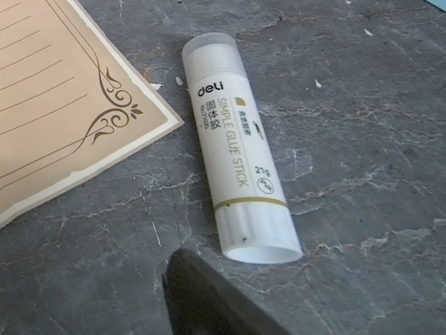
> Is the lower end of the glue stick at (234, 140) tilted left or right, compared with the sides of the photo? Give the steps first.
Ends: lower (263, 263); upper (208, 33)
Result: Right
